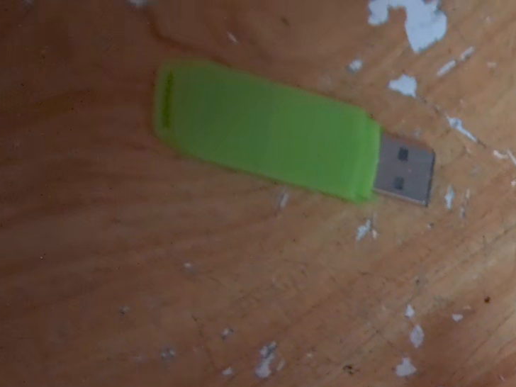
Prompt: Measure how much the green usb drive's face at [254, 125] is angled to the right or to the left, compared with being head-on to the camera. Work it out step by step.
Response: Normal (right, down, forward): x=-0.44, y=-0.17, z=-0.88
Result: Left by 26°.

